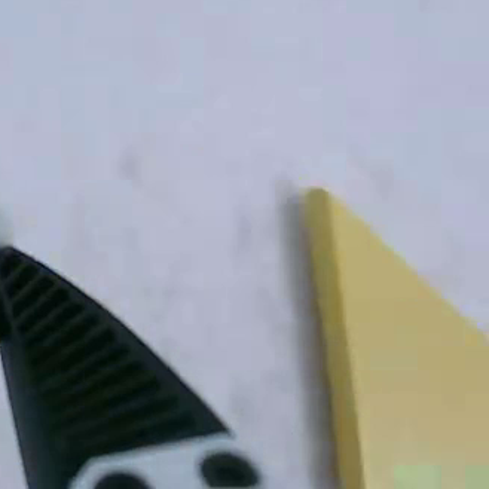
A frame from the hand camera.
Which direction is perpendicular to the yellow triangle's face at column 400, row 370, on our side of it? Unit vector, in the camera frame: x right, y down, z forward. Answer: [0.43, -0.05, -0.90]
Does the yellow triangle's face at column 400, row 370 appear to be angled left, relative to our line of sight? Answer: no
